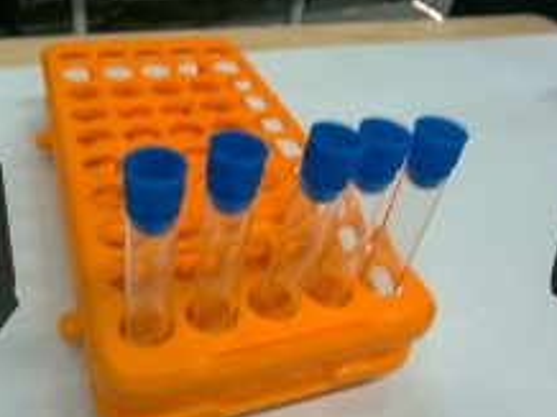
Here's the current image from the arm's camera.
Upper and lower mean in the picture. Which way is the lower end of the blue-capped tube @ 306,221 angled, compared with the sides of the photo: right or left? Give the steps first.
Ends: lower 269,318; upper 343,125
Result: left

